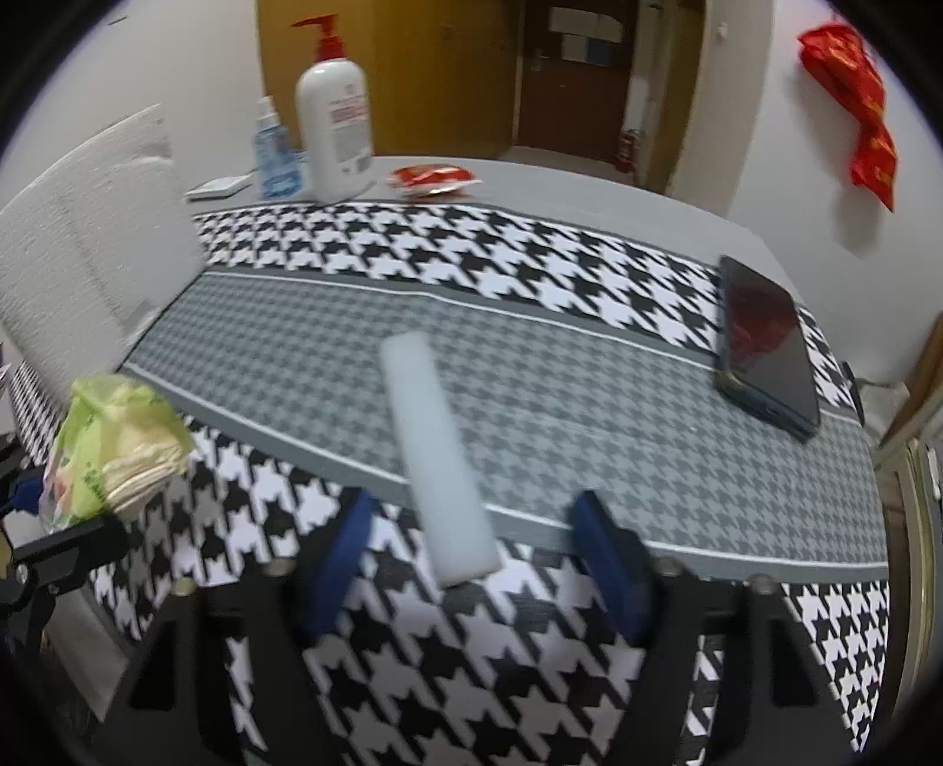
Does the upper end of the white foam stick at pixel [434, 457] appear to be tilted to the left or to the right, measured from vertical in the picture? to the left
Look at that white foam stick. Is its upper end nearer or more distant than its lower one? more distant
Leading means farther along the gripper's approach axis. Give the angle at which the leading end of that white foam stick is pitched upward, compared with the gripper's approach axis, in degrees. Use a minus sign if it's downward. 40
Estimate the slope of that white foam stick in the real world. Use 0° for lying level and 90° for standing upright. 1 degree
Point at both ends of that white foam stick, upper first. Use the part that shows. [402, 333] and [470, 580]
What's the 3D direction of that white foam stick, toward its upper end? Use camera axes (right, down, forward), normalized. [-0.28, -0.76, 0.59]
